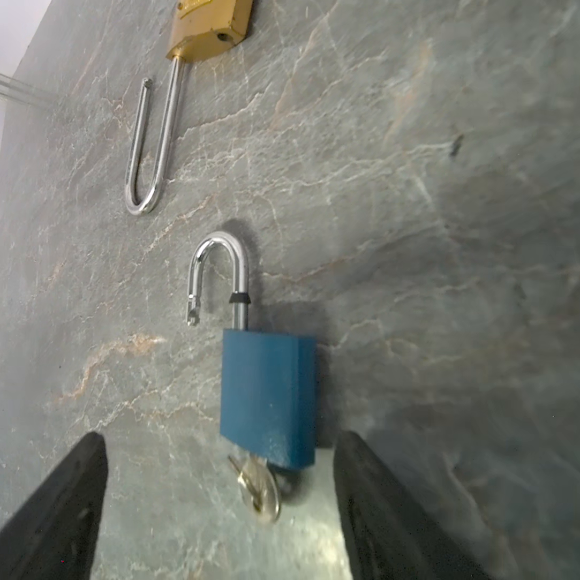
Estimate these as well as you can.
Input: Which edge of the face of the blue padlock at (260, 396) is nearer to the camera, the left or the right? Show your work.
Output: Normal (right, down, forward): x=-0.63, y=-0.07, z=-0.78
Result: the right edge
